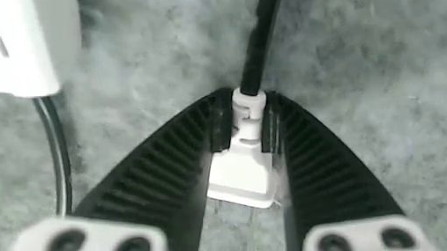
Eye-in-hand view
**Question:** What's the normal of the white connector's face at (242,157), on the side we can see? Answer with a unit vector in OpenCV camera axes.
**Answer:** (-0.20, 0.65, -0.73)

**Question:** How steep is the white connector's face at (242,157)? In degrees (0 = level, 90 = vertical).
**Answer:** 5°

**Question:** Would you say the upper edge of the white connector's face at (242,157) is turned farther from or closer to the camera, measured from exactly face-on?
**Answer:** Closer

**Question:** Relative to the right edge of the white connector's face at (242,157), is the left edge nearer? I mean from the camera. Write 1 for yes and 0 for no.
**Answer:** 0

